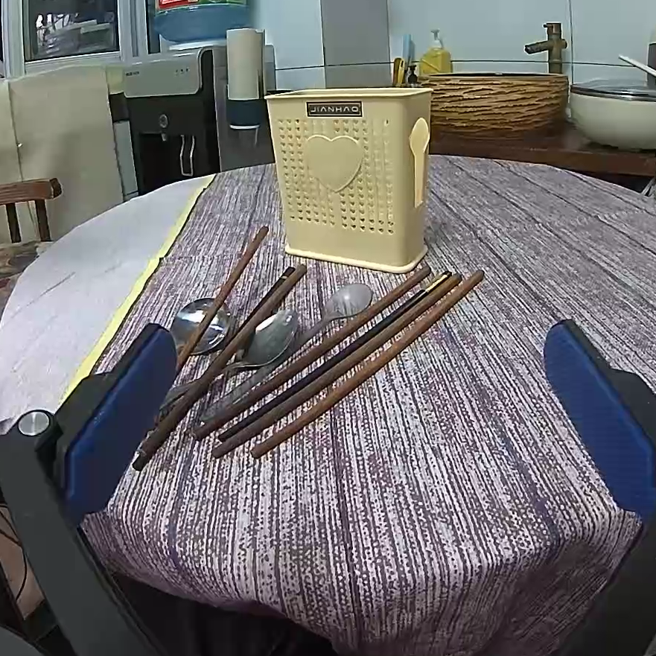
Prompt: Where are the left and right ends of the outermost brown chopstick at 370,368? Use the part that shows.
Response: 253,456 and 482,272

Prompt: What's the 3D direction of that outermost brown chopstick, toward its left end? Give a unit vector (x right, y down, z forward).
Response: (-0.68, 0.45, -0.57)

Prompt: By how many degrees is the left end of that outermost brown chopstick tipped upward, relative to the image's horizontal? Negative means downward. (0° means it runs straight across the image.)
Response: -39

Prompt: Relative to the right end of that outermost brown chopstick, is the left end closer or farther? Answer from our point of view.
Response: Closer.

